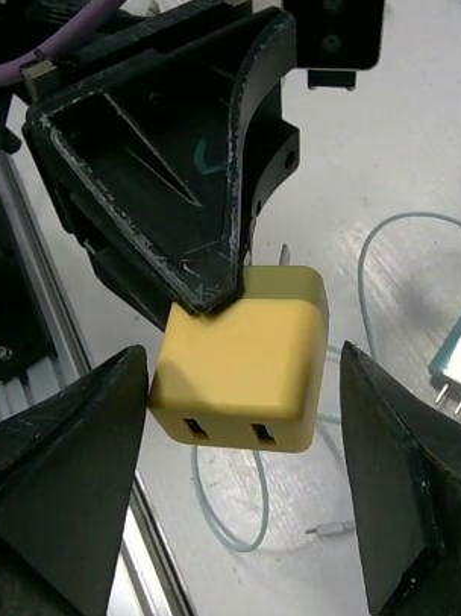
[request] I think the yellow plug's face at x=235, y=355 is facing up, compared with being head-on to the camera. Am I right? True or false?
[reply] true
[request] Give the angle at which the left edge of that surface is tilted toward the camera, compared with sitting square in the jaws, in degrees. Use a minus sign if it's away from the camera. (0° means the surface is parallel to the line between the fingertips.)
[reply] -9
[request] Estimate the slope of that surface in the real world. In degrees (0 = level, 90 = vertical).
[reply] 11 degrees
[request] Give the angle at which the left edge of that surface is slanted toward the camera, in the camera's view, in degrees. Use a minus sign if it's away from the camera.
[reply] -13
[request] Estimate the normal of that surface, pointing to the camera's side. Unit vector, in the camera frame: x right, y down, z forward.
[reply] [-0.21, -0.47, -0.85]
